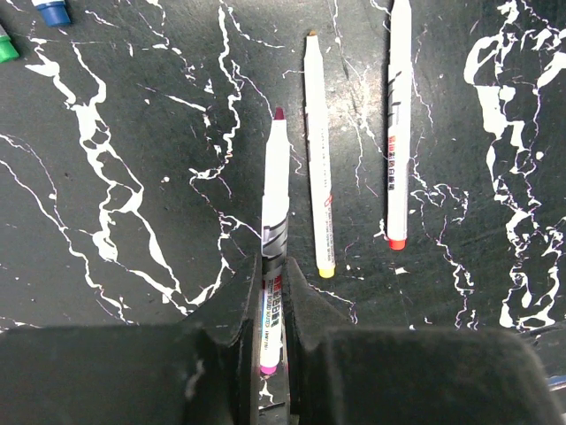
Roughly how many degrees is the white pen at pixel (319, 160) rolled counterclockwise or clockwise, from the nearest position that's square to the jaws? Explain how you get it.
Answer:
Ends: upper (311, 31); lower (326, 277)
Axis, lower to upper (right, down, forward): [-0.11, -0.89, -0.45]
Fingers: [0.00, -0.76, 0.65]
Result: 7° counterclockwise
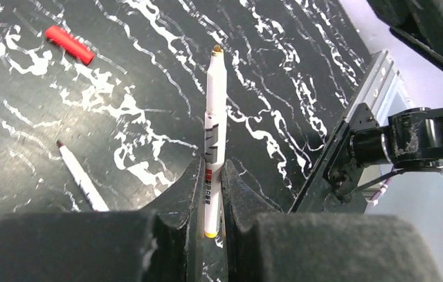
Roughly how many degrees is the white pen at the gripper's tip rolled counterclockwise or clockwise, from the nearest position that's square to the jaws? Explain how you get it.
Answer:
Ends: upper (219, 45); lower (211, 237)
Axis, lower to upper (right, down, forward): [0.05, -0.81, -0.59]
Fingers: [0.00, -0.79, 0.62]
Result: 2° clockwise
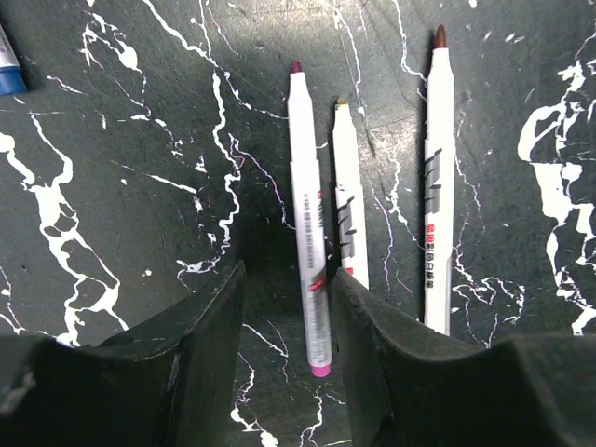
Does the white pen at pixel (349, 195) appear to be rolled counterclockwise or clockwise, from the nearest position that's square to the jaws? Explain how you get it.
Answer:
Ends: upper (341, 99); lower (357, 288)
Axis, lower to upper (right, down, forward): [-0.13, -0.93, -0.33]
Fingers: [0.00, -0.76, 0.65]
Result: counterclockwise
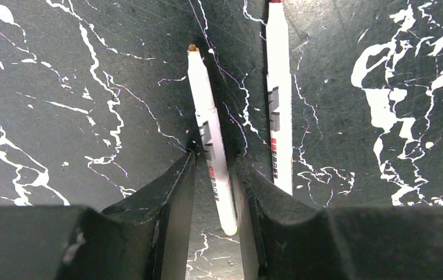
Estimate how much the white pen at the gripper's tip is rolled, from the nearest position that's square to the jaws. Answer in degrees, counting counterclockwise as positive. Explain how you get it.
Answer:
Ends: upper (192, 44); lower (231, 235)
Axis, lower to upper (right, down, forward): [-0.14, -0.78, -0.61]
Fingers: [0.00, -0.81, 0.59]
Result: 9
